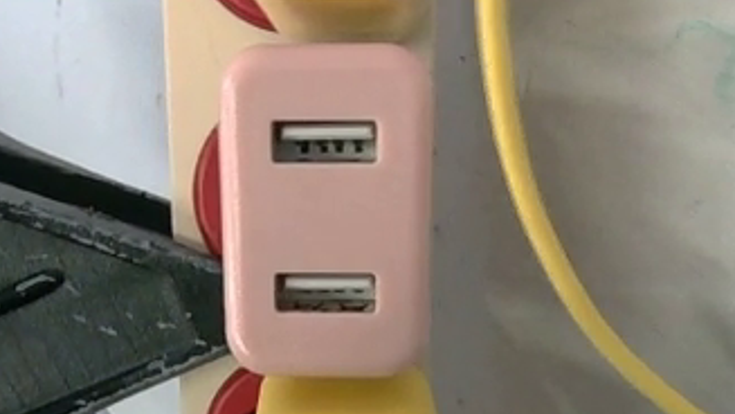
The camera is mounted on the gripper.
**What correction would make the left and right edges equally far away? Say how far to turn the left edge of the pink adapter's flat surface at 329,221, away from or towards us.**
turn it towards us by 2°

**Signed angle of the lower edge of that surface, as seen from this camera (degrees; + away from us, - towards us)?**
4

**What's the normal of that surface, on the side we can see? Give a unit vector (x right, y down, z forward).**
x=0.01, y=0.06, z=-1.00

